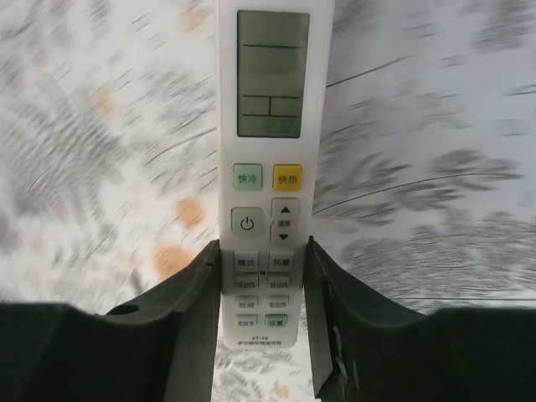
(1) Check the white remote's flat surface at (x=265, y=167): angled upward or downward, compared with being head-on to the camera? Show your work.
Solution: Normal (right, down, forward): [0.02, 0.43, -0.90]
Result: Downward
